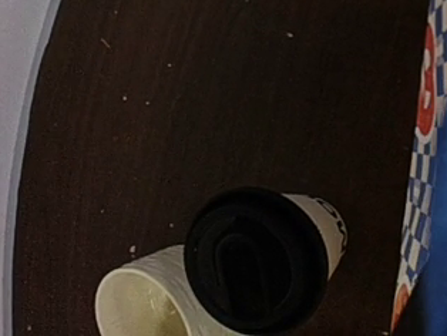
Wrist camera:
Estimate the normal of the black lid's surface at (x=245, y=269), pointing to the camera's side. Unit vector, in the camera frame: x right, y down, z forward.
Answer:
x=-0.47, y=-0.01, z=-0.88
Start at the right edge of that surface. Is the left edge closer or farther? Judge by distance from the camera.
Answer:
Farther.
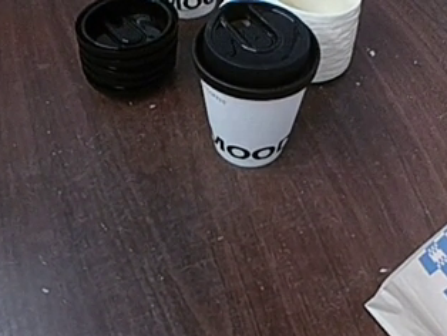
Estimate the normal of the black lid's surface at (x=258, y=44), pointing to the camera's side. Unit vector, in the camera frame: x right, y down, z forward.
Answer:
x=0.03, y=-0.51, z=-0.86
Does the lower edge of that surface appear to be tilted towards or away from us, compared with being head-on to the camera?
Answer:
Towards.
